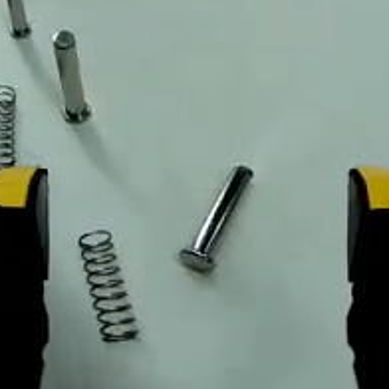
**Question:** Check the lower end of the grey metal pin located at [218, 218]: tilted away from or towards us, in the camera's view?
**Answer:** towards us

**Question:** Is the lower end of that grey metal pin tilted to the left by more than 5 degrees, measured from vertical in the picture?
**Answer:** yes

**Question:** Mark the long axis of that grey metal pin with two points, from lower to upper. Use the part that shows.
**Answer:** [190, 268] and [244, 166]

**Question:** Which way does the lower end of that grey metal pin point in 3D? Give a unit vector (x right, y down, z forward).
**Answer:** (-0.41, 0.72, -0.55)

